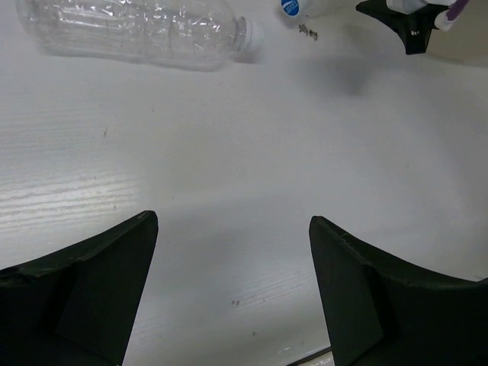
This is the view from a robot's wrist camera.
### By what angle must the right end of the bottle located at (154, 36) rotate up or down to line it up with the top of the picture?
Turn it up by 4°

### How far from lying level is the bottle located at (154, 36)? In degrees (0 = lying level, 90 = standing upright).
7°

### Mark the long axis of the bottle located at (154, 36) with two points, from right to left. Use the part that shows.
(262, 43) and (21, 27)

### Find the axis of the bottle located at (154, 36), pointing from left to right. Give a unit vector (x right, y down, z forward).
x=0.96, y=-0.06, z=0.27

